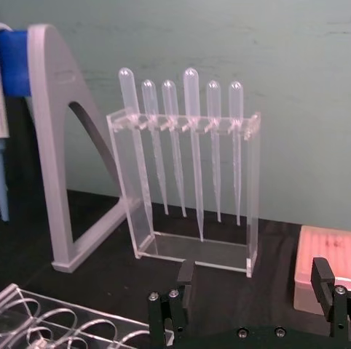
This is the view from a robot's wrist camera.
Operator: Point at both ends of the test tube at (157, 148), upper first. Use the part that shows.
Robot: (147, 80) and (167, 214)
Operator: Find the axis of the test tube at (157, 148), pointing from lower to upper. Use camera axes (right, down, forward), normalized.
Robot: [-0.11, -0.88, -0.46]
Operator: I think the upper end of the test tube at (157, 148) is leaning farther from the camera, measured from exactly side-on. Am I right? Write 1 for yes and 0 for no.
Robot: 0
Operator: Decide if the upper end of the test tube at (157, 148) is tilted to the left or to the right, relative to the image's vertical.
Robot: To the left
